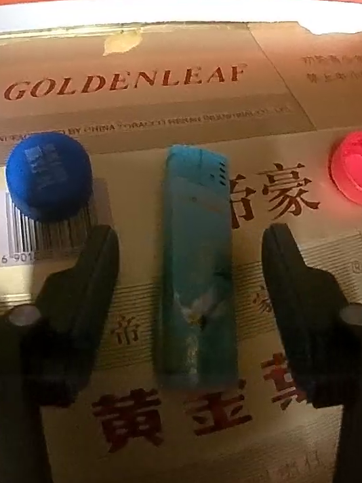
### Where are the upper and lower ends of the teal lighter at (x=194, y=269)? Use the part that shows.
(x=193, y=145) and (x=195, y=391)

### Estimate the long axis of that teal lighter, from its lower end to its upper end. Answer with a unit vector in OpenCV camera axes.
[0.01, -0.95, 0.31]

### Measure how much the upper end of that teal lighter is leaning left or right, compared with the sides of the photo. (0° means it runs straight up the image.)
0 degrees.

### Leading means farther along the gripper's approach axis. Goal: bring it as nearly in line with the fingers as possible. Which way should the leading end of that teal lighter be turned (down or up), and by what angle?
Turn it 41 degrees down.

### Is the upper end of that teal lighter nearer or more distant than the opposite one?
More distant.

